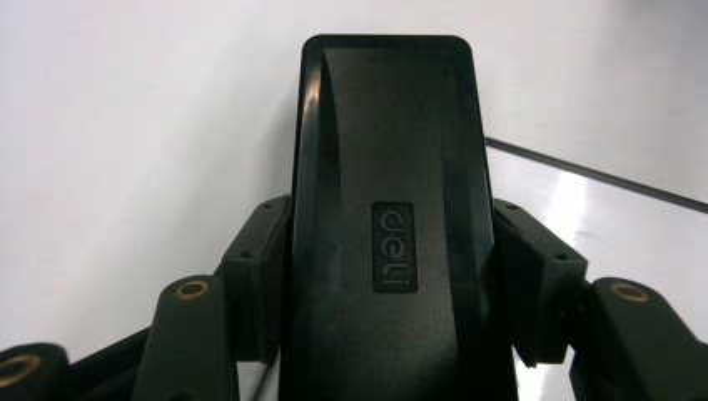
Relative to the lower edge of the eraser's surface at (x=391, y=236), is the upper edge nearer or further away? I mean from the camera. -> further away
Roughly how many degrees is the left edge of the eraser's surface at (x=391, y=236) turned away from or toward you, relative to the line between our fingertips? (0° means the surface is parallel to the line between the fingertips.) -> toward by 2°
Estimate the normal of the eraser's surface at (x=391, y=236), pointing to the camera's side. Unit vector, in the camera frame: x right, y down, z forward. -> [0.04, -0.35, -0.94]
